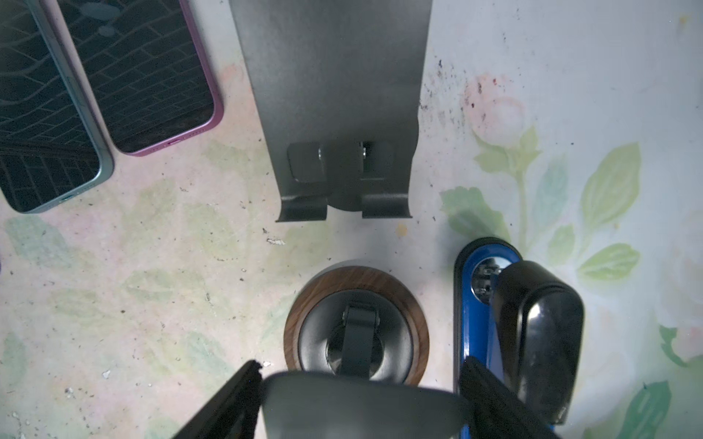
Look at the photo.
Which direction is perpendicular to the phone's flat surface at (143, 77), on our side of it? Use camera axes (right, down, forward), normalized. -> (-0.06, 0.07, -1.00)
